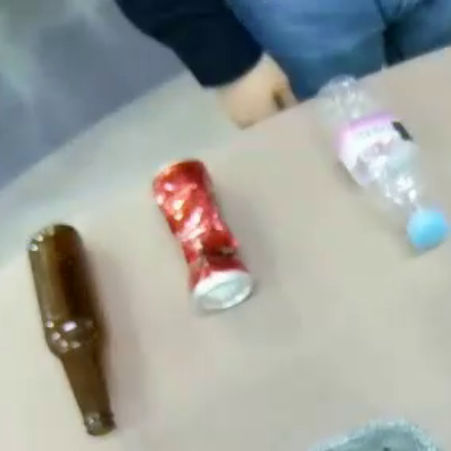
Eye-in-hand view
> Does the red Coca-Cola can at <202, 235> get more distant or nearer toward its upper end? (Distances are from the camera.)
More distant.
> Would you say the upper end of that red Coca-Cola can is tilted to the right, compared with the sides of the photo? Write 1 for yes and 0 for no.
0
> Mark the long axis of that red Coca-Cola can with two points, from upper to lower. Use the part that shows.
<174, 163> and <231, 306>
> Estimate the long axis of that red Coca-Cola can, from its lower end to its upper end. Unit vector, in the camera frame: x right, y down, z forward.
(-0.34, -0.80, 0.49)
